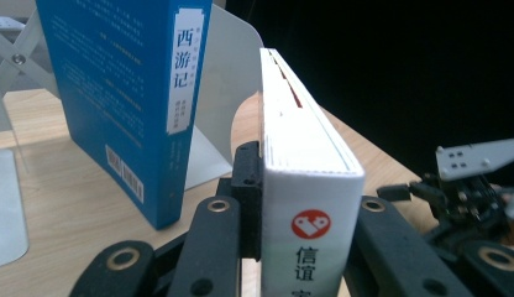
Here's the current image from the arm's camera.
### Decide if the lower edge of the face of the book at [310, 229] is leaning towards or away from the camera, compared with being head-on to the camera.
Away from the camera

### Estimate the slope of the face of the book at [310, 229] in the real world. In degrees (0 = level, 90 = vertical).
76 deg

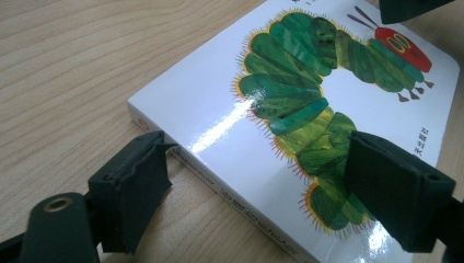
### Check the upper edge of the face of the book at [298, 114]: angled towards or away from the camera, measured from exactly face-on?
Away from the camera

